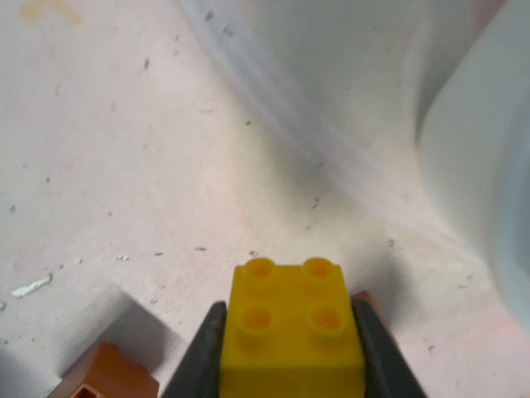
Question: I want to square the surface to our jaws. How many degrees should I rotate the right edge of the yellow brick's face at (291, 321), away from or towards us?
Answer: turn it away from us by 3 deg

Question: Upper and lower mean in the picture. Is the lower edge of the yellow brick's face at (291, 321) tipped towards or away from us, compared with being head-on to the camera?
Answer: towards

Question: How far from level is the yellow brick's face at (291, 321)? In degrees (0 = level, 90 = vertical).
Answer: 78 deg

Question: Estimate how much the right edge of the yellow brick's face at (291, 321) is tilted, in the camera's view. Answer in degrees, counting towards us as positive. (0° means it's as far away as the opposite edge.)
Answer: 3

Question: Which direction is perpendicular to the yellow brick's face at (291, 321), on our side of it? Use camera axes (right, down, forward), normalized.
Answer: (-0.08, -0.82, -0.57)

